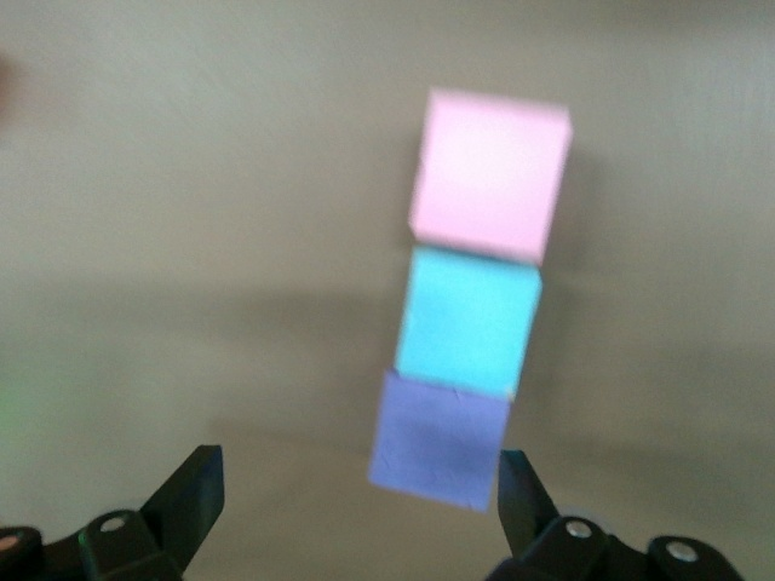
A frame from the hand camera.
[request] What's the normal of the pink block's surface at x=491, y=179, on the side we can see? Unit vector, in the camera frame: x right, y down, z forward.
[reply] [-0.26, 0.19, -0.95]
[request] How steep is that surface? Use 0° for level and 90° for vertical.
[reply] 3 degrees
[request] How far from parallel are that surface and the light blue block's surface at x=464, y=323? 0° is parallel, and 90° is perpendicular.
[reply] 4 degrees
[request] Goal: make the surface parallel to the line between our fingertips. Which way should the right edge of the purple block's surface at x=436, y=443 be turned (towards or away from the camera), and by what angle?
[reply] turn it 12 degrees away from the camera
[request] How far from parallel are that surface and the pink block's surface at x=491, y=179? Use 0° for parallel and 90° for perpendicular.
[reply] 4 degrees
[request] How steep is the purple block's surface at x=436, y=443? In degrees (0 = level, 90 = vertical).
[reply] 1 degree
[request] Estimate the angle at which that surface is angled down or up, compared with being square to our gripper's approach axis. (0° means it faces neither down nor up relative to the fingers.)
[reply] 4 degrees down
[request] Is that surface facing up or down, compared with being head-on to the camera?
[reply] down
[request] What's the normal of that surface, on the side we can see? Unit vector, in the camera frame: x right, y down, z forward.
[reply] [-0.21, 0.15, -0.97]
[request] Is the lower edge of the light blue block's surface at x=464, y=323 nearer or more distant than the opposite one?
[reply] more distant
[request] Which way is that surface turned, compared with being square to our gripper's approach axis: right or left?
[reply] left
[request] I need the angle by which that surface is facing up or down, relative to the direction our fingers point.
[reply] 7 degrees down
